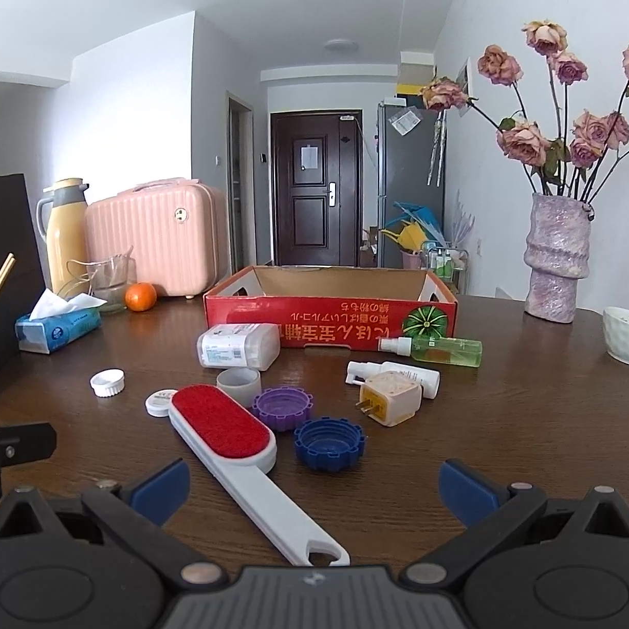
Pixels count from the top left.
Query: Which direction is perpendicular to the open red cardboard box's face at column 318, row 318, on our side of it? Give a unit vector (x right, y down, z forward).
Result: [-0.12, 0.33, -0.94]
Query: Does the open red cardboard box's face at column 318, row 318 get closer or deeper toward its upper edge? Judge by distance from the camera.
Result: closer
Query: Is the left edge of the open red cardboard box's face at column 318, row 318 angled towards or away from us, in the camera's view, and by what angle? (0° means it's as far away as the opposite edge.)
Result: away by 7°
